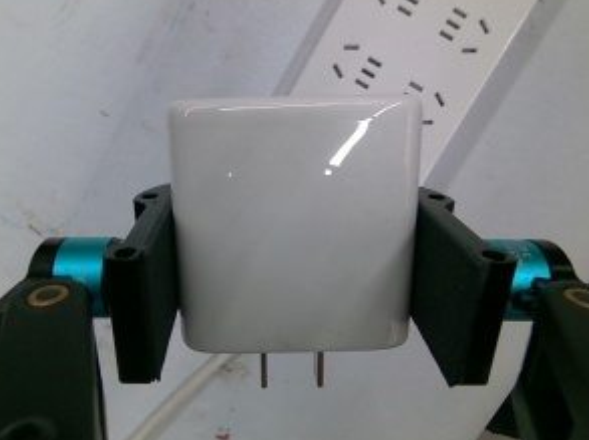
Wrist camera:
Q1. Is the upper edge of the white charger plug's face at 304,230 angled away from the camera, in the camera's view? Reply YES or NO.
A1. NO

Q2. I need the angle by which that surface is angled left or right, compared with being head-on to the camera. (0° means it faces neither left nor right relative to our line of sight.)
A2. Right by 6 degrees.

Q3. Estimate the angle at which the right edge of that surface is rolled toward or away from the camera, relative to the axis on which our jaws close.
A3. Toward the camera by 1 degree.

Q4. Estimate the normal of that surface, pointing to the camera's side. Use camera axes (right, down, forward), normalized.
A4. x=0.08, y=0.21, z=-0.97

